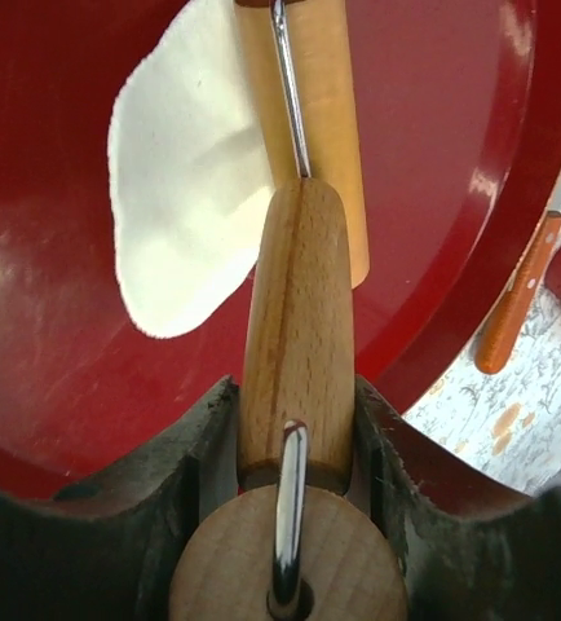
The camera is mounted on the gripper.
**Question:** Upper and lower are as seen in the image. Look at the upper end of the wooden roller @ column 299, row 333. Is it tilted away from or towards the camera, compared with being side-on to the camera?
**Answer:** away from the camera

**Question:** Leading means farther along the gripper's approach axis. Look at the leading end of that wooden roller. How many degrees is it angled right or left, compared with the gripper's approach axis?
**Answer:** 2° right

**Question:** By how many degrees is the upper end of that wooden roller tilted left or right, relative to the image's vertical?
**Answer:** 3° right

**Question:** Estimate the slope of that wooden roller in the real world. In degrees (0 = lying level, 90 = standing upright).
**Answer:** 51°

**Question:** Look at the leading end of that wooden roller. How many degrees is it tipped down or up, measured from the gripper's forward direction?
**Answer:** 2° down

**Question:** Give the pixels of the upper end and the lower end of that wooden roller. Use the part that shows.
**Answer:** column 306, row 178 and column 292, row 491

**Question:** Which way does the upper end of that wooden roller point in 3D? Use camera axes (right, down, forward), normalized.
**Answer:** [0.06, -0.74, 0.67]

